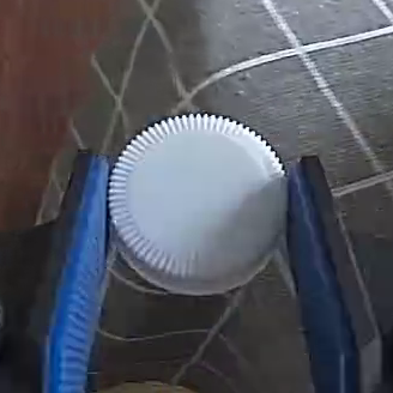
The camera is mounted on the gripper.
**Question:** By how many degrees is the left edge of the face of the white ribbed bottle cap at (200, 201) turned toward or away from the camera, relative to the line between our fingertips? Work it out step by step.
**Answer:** Normal (right, down, forward): x=0.05, y=-0.32, z=-0.94
Line between the fingertips: x=1.00, y=0.00, z=0.01
Result: 2 deg toward

